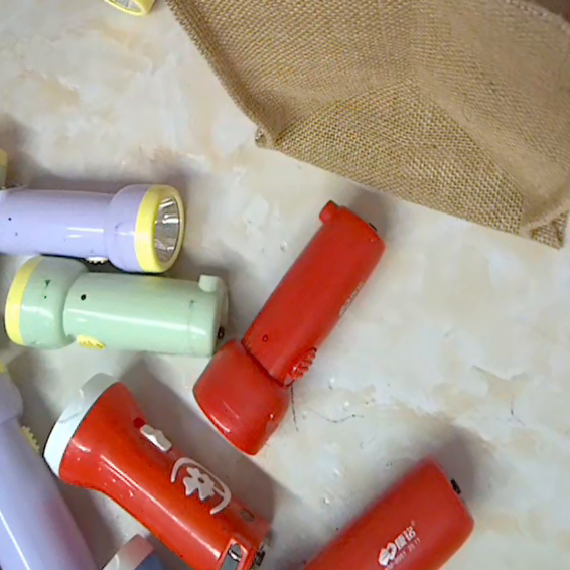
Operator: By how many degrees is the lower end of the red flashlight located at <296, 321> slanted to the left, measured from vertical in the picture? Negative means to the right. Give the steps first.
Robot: Ends: lower <221, 433>; upper <364, 221>
Result: 34
